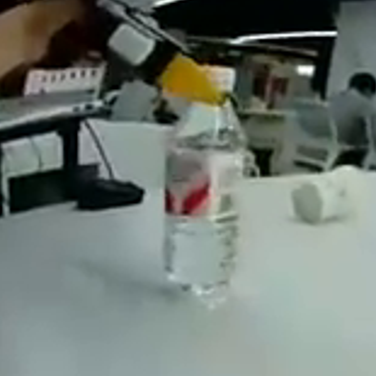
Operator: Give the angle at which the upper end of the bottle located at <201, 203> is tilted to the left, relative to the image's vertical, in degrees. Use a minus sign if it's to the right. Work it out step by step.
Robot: Ends: upper <210, 102>; lower <198, 304>
Result: -4
